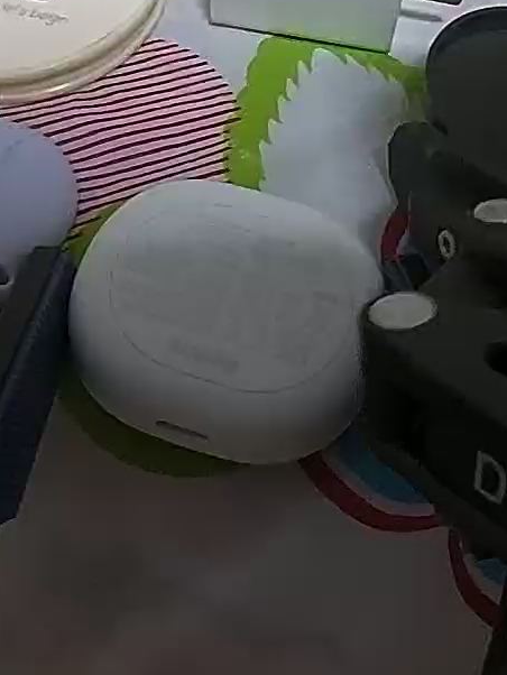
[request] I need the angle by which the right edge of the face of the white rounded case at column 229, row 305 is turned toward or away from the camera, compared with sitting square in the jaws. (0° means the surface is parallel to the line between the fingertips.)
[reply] 1° toward
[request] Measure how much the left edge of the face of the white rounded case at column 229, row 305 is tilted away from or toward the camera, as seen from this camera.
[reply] 0°
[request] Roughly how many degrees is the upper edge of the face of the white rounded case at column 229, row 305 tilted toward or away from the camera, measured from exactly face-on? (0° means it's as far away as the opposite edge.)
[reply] 21° away
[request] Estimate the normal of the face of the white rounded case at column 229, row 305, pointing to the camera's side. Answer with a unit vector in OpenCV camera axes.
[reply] [0.03, -0.31, -0.95]
